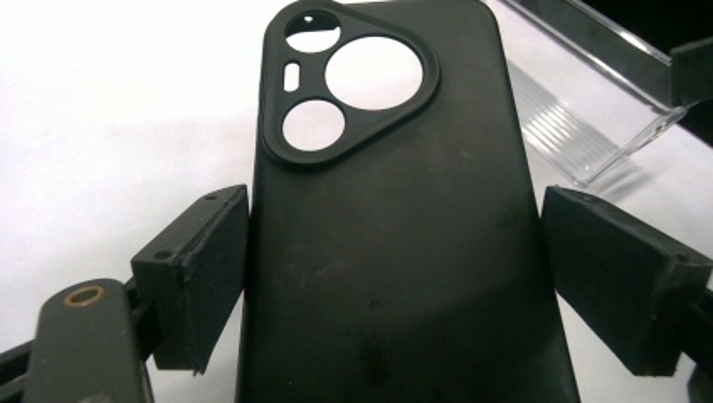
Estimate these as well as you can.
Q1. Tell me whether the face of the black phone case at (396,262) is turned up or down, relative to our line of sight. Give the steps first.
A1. Normal (right, down, forward): [-0.03, -0.32, -0.95]
Result: up

